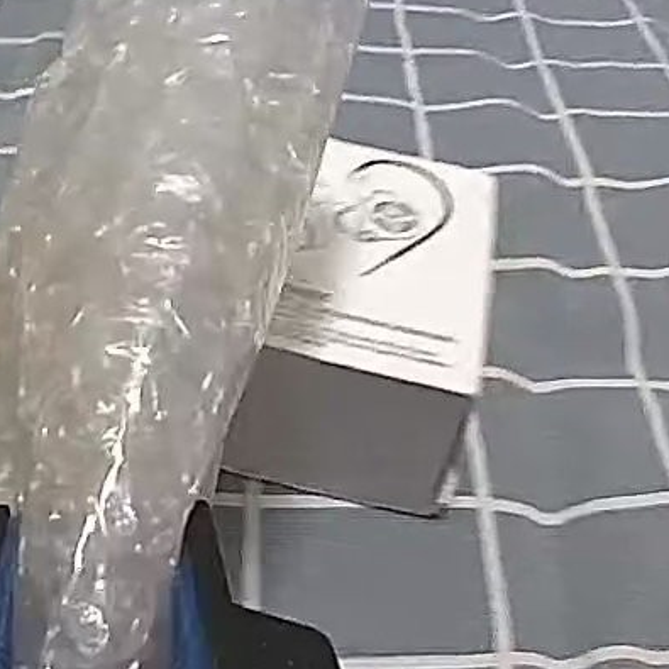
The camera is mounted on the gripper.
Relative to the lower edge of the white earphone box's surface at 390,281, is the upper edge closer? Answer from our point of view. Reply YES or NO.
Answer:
NO
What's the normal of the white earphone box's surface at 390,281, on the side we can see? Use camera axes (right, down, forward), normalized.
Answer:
x=0.16, y=-0.69, z=-0.70
